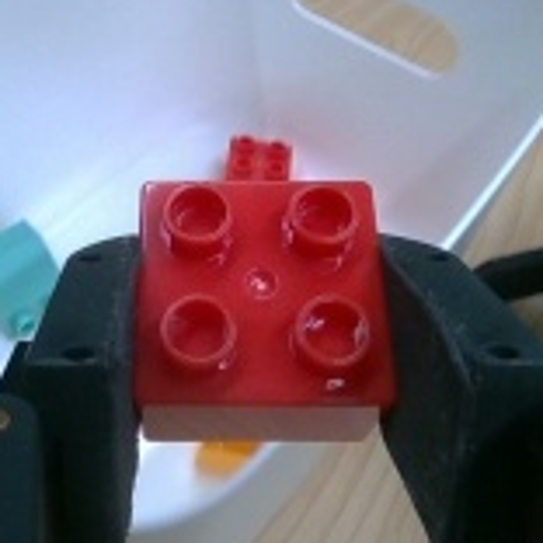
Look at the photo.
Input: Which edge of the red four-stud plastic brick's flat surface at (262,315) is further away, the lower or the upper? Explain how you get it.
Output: Normal (right, down, forward): [0.13, -0.44, -0.89]
Result: upper
